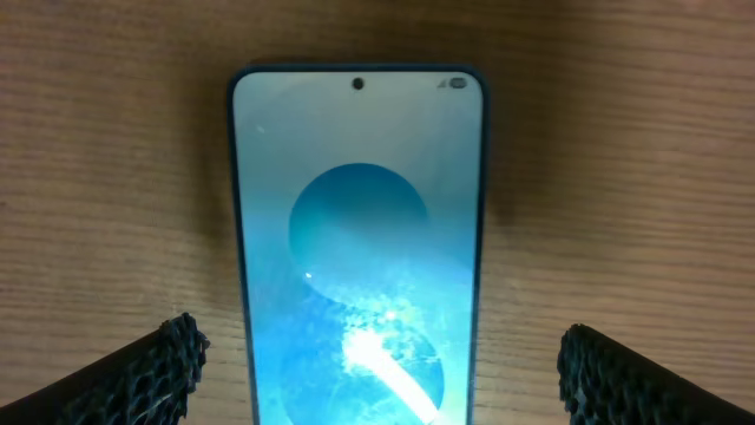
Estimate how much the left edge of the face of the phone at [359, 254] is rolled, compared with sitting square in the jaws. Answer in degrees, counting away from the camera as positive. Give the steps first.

Normal (right, down, forward): [0.03, 0.20, -0.98]
Line between the fingertips: [1.00, 0.01, -0.01]
Result: -2

